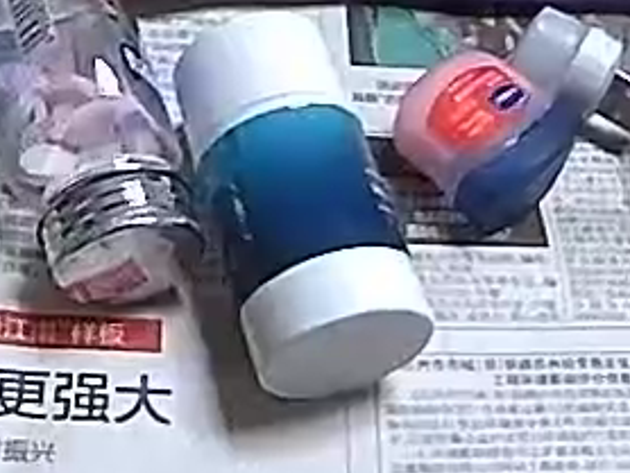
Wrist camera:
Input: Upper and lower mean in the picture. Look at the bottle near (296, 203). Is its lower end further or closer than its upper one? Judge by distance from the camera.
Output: Closer
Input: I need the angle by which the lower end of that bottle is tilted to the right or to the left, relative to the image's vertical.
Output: 16 deg right
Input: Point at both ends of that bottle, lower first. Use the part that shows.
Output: (349, 392) and (241, 15)
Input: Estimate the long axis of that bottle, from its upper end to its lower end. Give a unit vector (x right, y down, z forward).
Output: (0.25, 0.86, -0.44)
